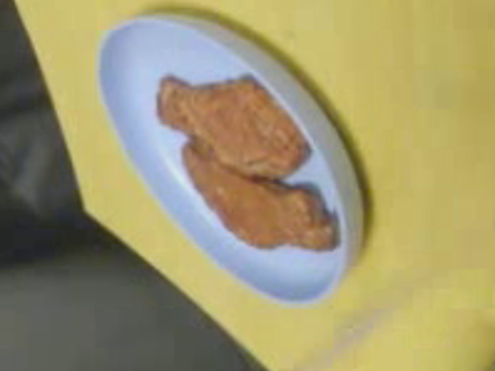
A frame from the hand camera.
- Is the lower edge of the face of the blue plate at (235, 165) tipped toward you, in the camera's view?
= No.
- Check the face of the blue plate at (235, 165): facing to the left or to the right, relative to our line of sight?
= Left.
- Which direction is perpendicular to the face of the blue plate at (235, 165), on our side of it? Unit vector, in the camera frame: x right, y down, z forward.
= (-0.79, 0.39, -0.48)
